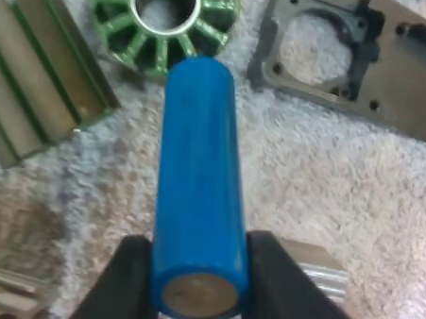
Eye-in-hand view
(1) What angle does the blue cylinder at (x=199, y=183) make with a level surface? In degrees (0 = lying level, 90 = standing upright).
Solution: 48 deg.
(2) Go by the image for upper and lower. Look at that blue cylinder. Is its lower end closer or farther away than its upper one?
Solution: Closer.
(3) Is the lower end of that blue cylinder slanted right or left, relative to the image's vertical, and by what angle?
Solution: 0 deg.
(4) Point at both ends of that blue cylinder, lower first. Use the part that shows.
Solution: (x=200, y=318) and (x=199, y=58)
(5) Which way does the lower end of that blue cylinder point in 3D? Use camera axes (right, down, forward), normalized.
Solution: [0.02, 0.74, -0.67]
